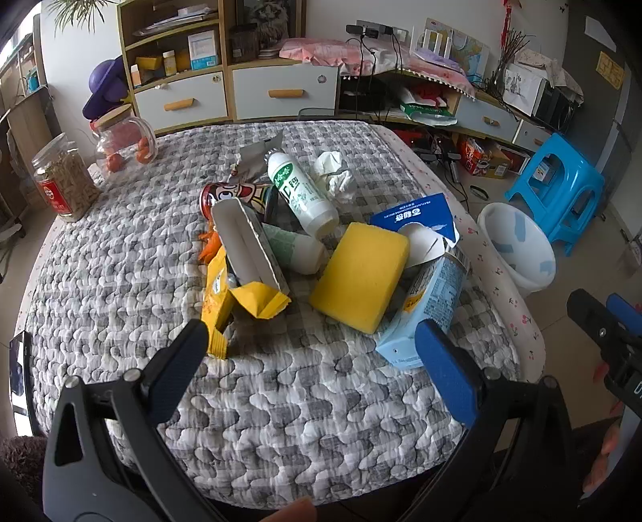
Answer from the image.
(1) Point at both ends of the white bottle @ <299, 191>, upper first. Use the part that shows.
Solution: <270, 150> and <329, 233>
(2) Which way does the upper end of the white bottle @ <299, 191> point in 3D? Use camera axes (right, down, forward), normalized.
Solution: [-0.53, -0.82, 0.24]
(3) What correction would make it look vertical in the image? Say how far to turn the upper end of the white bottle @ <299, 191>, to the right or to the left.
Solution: turn it right by 35°
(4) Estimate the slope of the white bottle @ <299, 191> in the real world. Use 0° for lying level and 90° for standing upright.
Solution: 15°
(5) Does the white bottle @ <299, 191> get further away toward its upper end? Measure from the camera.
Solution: yes
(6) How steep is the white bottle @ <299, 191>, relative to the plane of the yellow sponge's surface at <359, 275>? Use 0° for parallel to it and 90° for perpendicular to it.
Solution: 16°
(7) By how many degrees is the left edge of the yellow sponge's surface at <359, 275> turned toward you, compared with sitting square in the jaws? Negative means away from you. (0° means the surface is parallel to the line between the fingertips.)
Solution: -21
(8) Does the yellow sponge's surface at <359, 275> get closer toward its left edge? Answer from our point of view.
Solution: no
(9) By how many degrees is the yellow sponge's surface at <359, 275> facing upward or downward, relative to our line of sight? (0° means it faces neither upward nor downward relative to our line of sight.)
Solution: up by 21°
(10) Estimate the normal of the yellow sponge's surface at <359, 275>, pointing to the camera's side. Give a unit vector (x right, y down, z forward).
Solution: [-0.31, -0.40, -0.86]
